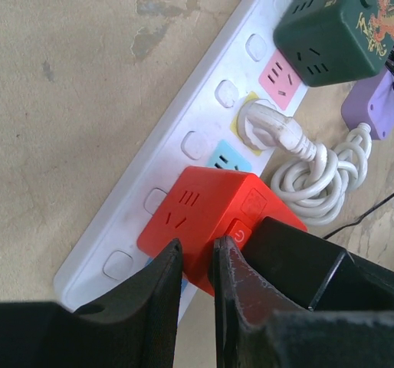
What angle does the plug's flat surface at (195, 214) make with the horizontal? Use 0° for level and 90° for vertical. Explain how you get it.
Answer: Normal (right, down, forward): (-0.69, -0.52, -0.51)
Up: (0.53, 0.09, -0.84)
Result: 89 deg
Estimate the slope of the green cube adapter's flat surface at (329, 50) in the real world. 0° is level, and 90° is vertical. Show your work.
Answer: Normal (right, down, forward): (-0.55, 0.80, -0.24)
Up: (0.53, 0.09, -0.84)
Result: 89 deg
